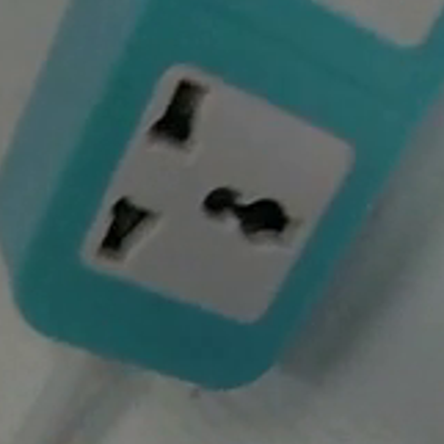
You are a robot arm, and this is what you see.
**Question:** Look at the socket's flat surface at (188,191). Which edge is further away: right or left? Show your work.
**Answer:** Normal (right, down, forward): (0.30, 0.46, -0.84)
Result: right

